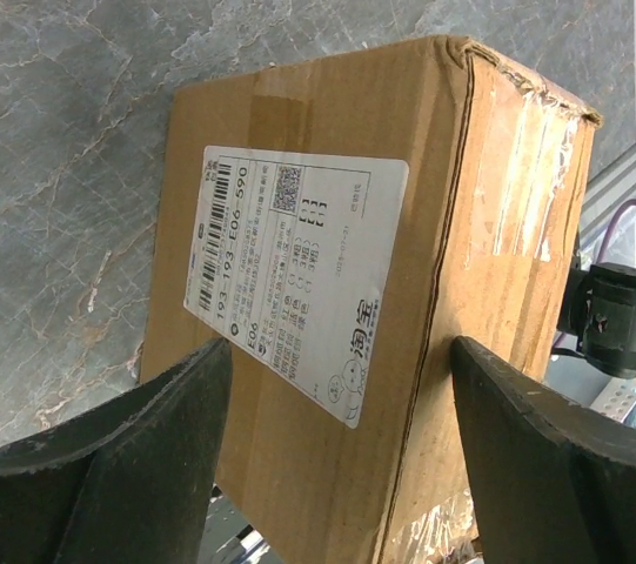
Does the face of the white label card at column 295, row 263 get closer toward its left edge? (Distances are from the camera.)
No

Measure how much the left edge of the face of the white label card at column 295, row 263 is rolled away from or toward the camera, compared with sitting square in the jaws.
49° away from the camera

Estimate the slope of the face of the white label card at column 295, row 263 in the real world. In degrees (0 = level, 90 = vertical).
90°

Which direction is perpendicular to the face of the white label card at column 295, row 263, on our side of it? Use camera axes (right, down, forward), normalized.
x=-0.79, y=-0.04, z=-0.61

